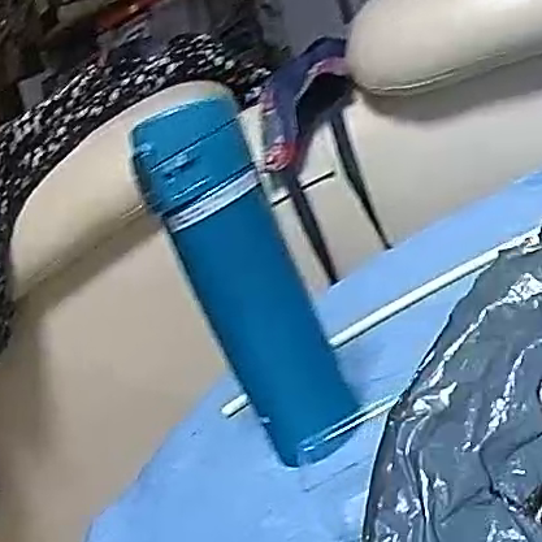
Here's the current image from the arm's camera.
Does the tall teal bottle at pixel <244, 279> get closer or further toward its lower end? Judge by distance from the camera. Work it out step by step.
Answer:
Ends: lower <327, 452>; upper <178, 101>
Axis, upper to lower (right, down, forward): [0.42, 0.87, 0.25]
Result: Further.
